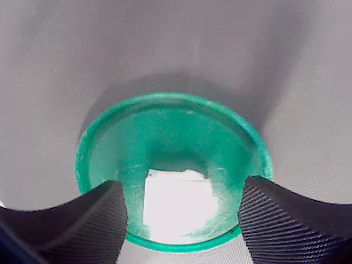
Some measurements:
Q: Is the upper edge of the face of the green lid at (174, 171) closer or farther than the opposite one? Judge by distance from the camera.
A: closer
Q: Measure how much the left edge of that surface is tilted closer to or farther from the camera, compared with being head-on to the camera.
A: farther from the camera by 4°
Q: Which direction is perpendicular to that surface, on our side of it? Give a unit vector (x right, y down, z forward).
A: x=-0.05, y=0.21, z=-0.98
